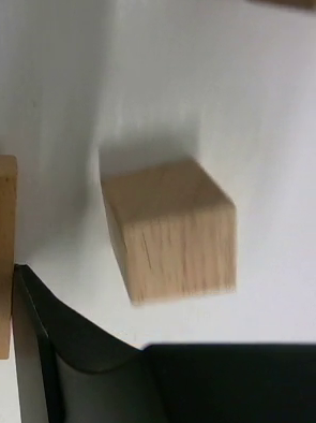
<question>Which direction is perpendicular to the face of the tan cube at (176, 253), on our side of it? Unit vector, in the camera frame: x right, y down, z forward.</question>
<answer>x=0.28, y=0.51, z=-0.81</answer>
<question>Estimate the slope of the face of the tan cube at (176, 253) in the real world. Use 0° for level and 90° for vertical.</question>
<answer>1 deg</answer>
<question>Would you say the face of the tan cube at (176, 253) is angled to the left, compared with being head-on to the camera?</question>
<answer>no</answer>
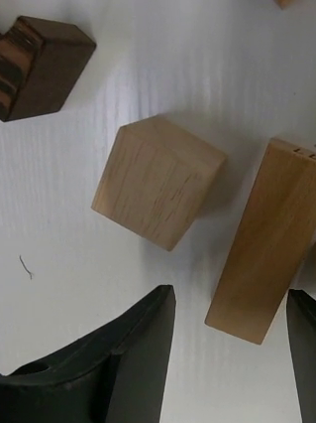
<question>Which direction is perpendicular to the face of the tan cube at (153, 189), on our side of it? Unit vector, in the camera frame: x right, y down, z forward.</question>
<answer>x=-0.33, y=0.33, z=-0.88</answer>
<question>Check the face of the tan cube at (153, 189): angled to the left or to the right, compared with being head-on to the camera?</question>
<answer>to the left</answer>
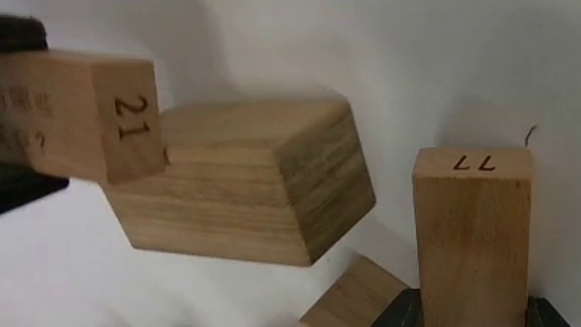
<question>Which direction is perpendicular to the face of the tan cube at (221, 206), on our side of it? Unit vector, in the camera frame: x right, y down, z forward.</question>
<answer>x=-0.58, y=0.44, z=-0.69</answer>
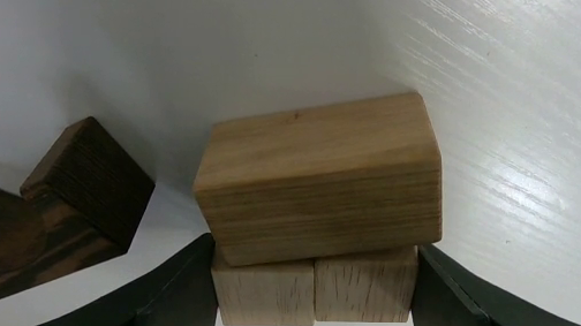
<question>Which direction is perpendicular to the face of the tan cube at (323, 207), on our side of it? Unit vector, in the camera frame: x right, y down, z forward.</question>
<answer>x=-0.06, y=0.59, z=-0.80</answer>
